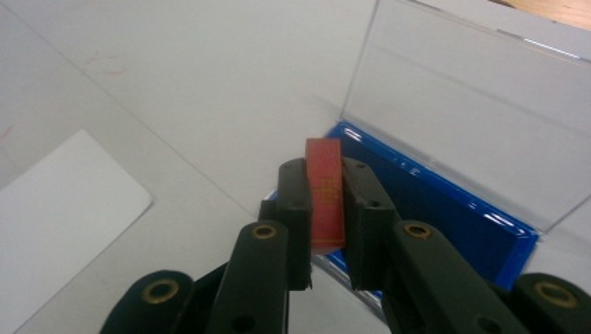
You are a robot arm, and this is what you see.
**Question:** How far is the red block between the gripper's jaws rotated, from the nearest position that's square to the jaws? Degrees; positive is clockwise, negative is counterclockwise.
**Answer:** -2

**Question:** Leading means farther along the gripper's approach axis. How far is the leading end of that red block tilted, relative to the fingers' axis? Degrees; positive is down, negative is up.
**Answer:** -46

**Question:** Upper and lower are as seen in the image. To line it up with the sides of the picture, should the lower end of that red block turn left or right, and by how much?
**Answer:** Turn it 4 deg left

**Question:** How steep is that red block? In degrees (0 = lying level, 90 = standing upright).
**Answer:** 4 deg

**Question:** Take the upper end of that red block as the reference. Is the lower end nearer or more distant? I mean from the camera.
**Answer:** Nearer

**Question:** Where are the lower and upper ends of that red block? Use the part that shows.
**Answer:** [330, 252] and [321, 138]

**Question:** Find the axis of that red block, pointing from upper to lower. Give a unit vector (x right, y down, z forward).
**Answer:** [0.03, 0.90, -0.44]

